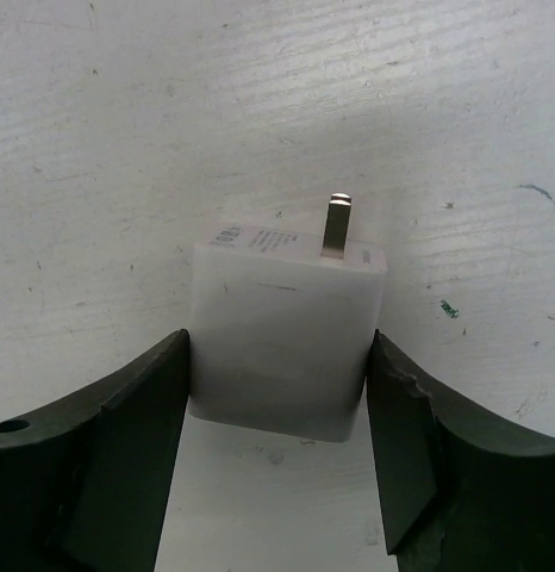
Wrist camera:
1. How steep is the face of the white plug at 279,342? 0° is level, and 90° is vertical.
1 deg
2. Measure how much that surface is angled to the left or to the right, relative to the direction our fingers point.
7 deg left
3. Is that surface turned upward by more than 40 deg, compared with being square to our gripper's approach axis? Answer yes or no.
no
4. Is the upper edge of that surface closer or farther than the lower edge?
closer
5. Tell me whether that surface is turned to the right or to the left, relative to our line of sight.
left
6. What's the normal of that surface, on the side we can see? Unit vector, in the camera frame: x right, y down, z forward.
x=-0.15, y=0.32, z=-0.93
